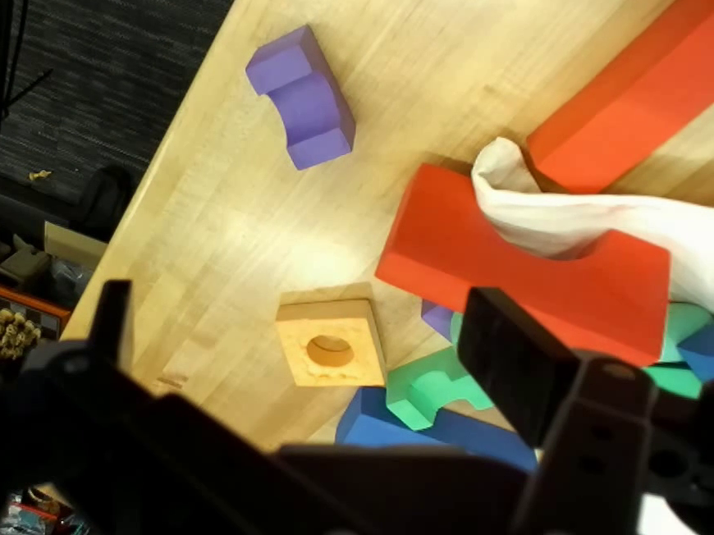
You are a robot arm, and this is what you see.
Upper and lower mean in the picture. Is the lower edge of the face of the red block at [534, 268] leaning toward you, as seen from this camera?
yes

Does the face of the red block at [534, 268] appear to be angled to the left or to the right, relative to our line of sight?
right

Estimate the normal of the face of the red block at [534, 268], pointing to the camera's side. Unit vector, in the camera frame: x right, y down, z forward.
x=0.24, y=-0.45, z=-0.86

